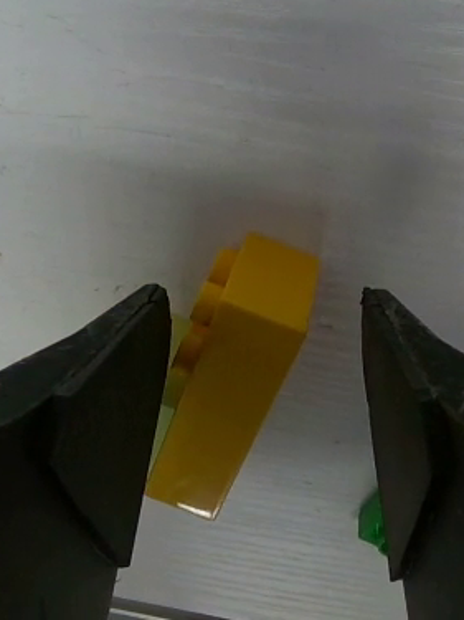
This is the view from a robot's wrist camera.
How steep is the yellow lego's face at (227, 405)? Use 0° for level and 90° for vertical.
1 deg

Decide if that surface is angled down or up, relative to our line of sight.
Down

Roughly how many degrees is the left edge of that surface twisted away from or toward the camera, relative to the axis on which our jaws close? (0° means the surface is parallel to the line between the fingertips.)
7 deg away

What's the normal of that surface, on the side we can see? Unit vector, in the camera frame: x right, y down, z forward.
[-0.20, 0.54, -0.82]

